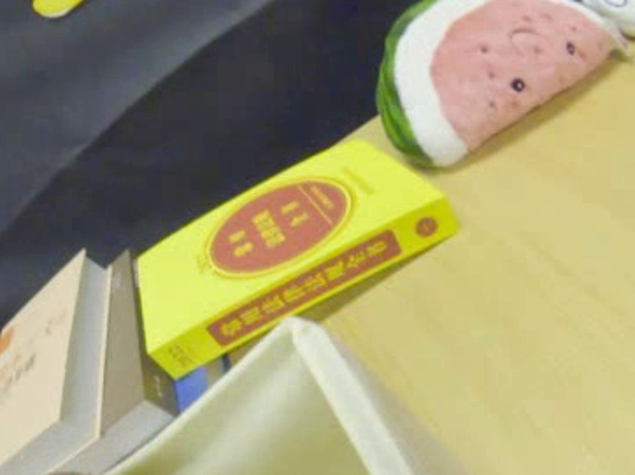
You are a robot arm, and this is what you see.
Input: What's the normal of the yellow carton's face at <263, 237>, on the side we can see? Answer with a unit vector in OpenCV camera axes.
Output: x=-0.41, y=-0.74, z=-0.54
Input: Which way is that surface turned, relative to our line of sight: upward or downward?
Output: Upward.
